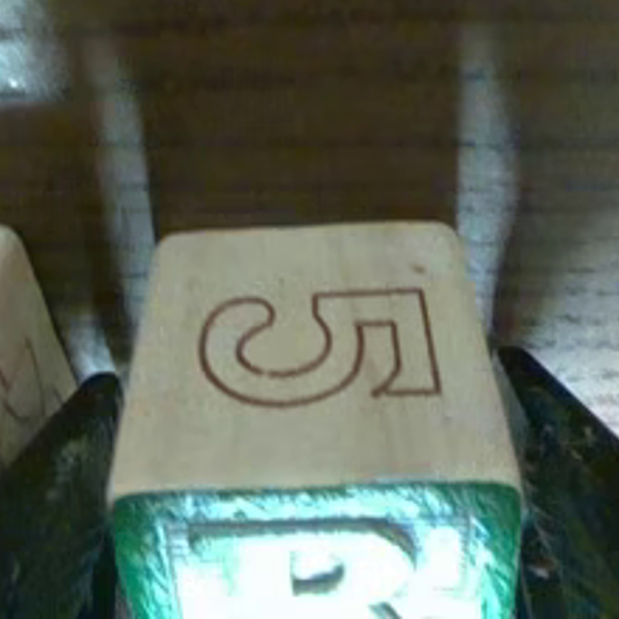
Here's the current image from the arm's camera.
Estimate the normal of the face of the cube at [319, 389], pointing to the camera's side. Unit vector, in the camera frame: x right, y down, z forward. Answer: [-0.02, -0.61, -0.79]
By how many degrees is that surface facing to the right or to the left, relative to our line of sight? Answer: To the left by 1°
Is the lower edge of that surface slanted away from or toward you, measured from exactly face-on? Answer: Toward me
